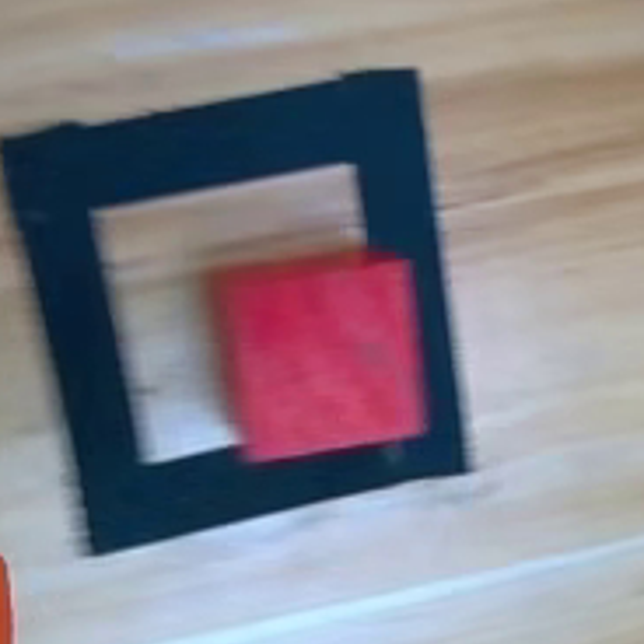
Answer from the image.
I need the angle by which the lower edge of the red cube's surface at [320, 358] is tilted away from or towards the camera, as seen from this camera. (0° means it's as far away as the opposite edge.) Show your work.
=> Normal (right, down, forward): [0.21, 0.20, -0.96]
Result: 14 degrees away from the camera
